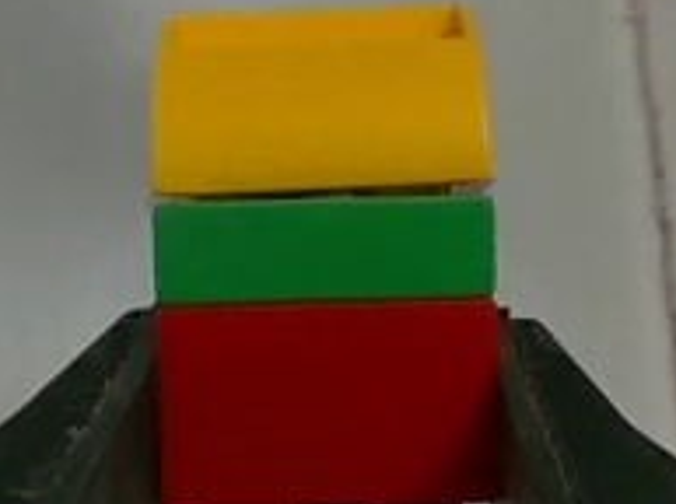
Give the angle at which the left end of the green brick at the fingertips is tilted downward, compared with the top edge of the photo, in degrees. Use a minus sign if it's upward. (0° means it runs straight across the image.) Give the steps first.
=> Ends: left x=155, y=255; right x=495, y=243
Result: 2
